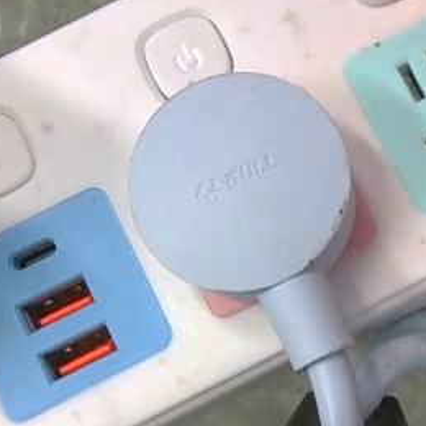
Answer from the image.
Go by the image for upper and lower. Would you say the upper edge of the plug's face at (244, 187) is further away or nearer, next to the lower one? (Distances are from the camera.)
further away
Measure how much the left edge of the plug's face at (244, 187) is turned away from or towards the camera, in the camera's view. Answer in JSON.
{"direction": "away", "degrees": 11}
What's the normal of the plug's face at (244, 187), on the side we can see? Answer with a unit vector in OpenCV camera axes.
x=-0.23, y=-0.22, z=-0.95
